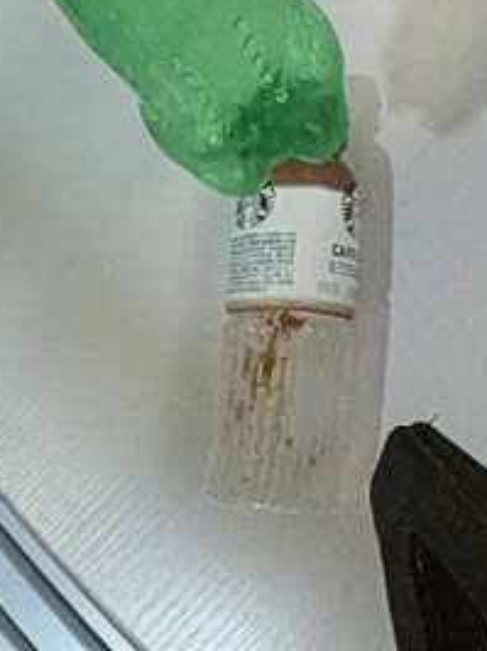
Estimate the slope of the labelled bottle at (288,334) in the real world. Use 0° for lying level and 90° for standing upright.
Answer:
1 deg
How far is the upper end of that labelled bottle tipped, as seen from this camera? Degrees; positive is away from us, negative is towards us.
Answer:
6
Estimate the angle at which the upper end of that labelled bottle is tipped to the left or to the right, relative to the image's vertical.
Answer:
right by 5 deg
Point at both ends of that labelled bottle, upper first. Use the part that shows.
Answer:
(299,158) and (270,508)
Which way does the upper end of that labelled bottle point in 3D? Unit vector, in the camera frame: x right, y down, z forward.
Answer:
x=0.08, y=-0.99, z=0.10
